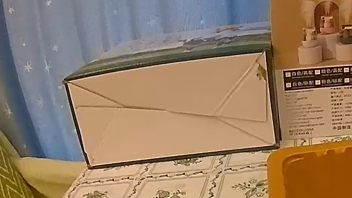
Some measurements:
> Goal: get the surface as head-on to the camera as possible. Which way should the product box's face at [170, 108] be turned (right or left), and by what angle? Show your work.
Normal (right, down, forward): (-0.27, 0.28, -0.92)
Result: turn it 17 degrees right
